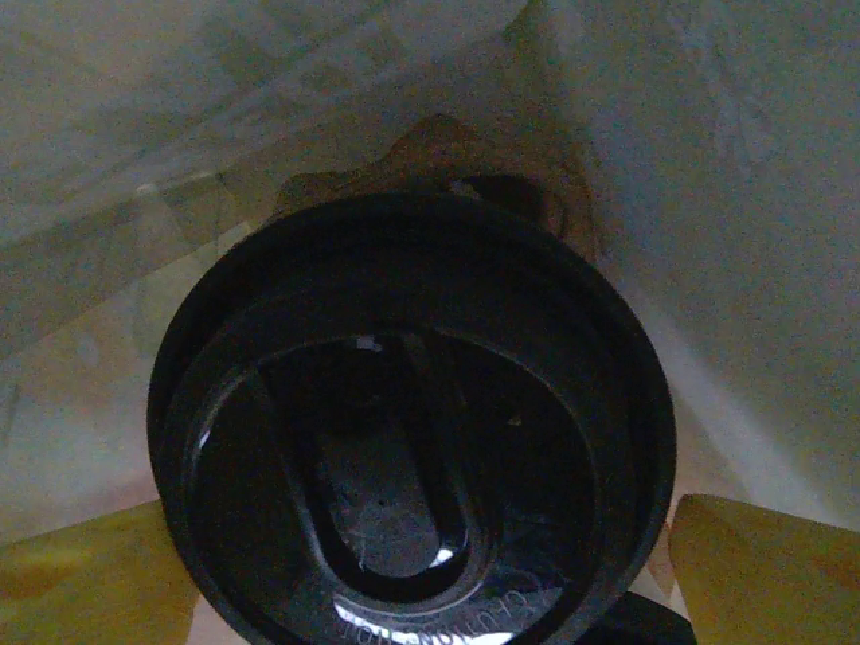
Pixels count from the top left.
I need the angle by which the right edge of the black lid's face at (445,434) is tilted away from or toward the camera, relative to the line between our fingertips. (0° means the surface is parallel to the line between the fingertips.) 1° away
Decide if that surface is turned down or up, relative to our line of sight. down
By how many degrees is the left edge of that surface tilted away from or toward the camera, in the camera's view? 2° toward
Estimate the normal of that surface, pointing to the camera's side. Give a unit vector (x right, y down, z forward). (0.01, 0.25, -0.97)
